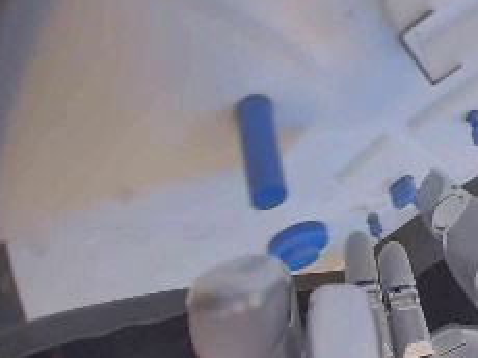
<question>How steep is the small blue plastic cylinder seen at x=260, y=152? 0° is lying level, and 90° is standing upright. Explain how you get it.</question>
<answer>Ends: lower x=271, y=208; upper x=251, y=94
Axis, upper to lower (right, down, forward): (0.18, 0.80, -0.58)
Up: (0.18, 0.81, -0.55)
Result: 88 deg</answer>
